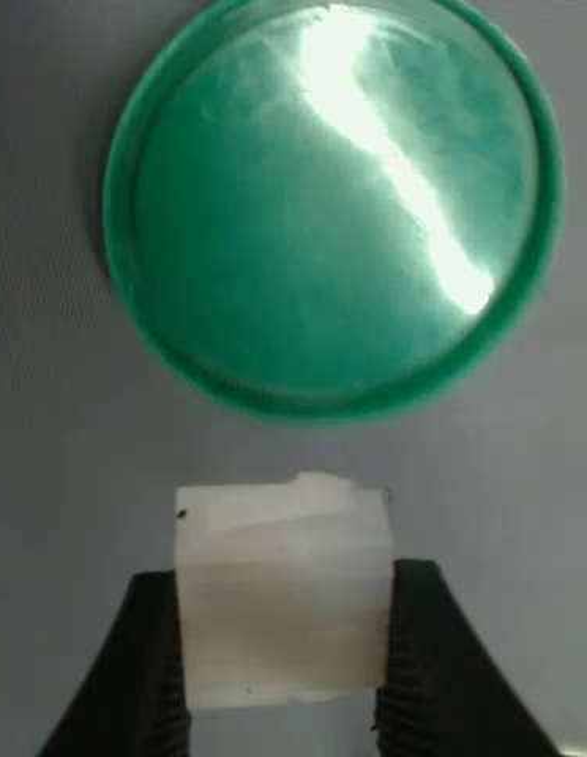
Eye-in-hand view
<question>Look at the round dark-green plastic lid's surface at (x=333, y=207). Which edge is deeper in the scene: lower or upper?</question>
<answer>the lower edge</answer>
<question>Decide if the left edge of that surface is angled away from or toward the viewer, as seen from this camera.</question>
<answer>toward the viewer</answer>
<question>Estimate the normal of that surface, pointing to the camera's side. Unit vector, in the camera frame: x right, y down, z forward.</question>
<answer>[0.10, 0.39, -0.91]</answer>
